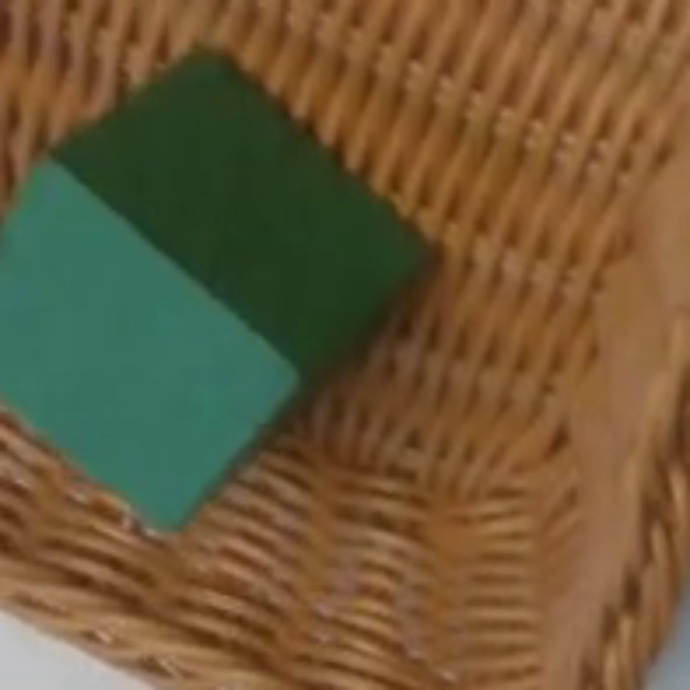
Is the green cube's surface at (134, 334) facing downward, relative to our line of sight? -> yes
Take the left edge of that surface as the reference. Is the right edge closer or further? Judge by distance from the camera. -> closer
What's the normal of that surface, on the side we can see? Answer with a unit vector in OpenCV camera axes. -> [-0.46, 0.45, -0.77]
